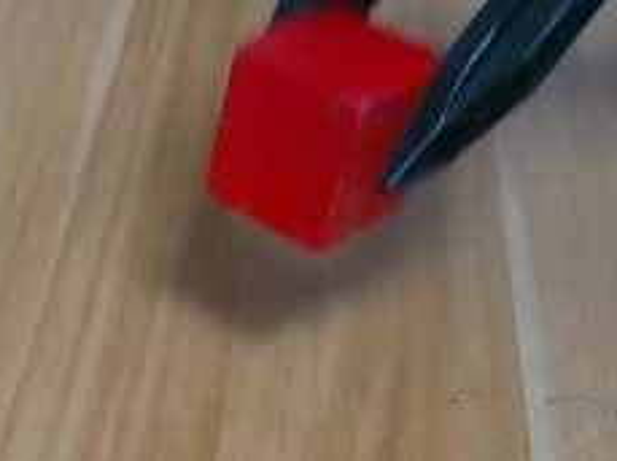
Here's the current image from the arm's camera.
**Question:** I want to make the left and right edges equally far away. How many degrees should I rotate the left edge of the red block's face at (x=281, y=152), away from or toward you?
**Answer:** turn it toward me by 40°

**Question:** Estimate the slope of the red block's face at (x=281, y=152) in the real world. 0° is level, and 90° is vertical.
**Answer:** 84°

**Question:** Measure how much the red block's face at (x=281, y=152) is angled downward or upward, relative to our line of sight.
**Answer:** down by 14°

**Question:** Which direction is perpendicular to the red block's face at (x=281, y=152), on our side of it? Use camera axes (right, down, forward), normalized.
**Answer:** x=-0.62, y=0.23, z=-0.75

